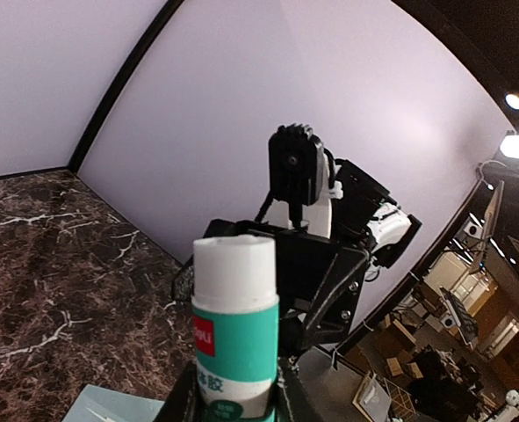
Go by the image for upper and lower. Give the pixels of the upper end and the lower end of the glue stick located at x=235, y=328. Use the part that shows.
x=234, y=235 and x=235, y=421
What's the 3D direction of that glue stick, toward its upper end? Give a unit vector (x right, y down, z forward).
x=-0.01, y=-1.00, z=-0.01
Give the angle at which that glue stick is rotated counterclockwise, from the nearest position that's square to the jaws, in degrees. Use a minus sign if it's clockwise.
-1
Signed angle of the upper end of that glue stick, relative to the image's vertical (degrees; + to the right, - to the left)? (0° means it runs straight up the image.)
0
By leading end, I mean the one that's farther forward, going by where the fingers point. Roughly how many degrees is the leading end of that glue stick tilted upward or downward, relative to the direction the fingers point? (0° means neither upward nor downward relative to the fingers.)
upward by 67°
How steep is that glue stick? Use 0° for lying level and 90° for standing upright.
50°
